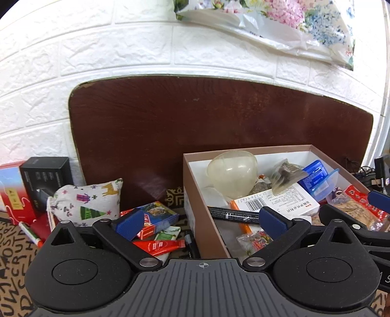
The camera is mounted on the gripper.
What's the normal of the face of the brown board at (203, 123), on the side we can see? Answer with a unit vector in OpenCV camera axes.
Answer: [0.21, 0.43, -0.88]
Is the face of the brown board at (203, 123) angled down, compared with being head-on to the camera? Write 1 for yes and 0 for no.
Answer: 1
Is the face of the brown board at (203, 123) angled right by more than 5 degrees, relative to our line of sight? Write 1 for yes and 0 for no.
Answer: 1
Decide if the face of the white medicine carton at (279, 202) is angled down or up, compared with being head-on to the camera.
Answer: Up
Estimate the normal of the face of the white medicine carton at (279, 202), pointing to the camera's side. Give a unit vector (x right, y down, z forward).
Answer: [-0.11, -0.89, -0.44]
